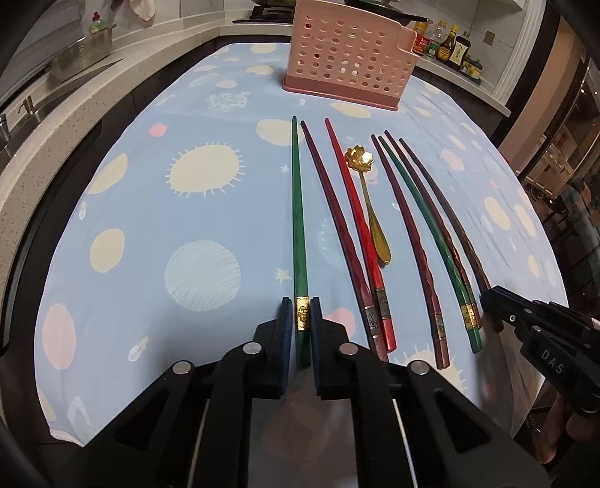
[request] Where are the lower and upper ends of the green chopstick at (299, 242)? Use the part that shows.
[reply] (304, 368) and (293, 115)
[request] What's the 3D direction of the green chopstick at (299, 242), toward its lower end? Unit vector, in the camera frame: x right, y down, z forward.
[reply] (0.04, 0.86, -0.51)
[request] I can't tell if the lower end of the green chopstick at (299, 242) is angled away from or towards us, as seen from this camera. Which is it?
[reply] Towards.
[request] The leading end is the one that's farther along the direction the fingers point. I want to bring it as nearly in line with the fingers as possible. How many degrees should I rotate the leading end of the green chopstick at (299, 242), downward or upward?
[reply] Turn it down by 44 deg.
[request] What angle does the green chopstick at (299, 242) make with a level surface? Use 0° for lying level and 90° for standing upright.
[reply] 1 deg.
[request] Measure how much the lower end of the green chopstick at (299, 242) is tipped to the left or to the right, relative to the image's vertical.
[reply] Right by 2 deg.
